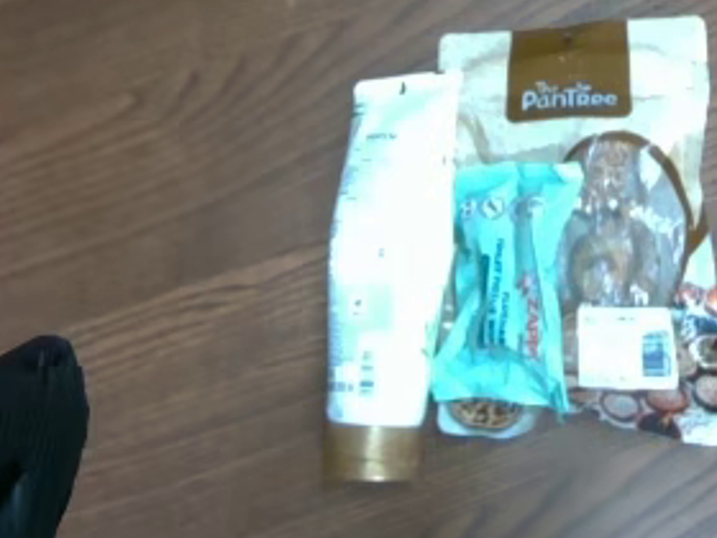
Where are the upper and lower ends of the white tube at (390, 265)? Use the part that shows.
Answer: (410, 70) and (368, 479)
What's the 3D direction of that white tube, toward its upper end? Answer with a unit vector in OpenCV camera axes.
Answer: x=0.10, y=-0.98, z=0.15
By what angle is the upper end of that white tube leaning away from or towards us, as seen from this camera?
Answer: 9 degrees away from us
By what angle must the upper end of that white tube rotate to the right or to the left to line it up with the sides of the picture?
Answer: Turn it 6 degrees to the left
